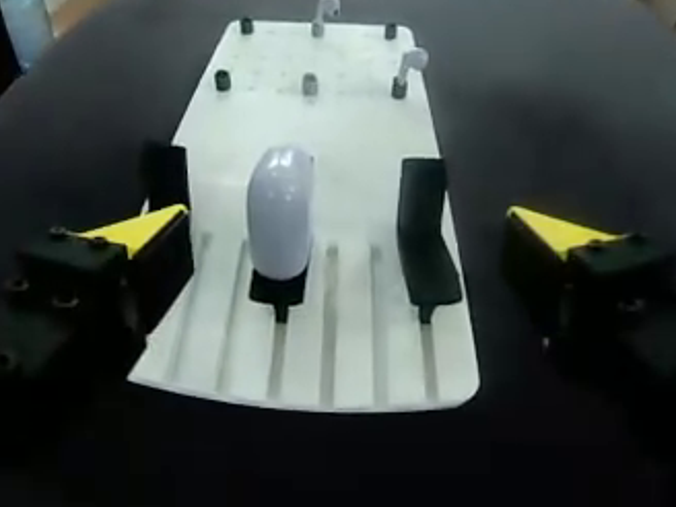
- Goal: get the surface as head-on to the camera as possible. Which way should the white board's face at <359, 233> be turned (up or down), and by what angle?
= turn it 35° down
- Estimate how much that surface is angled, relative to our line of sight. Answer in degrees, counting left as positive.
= -4
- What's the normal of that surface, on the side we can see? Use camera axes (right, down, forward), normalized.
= (0.03, -0.54, -0.84)
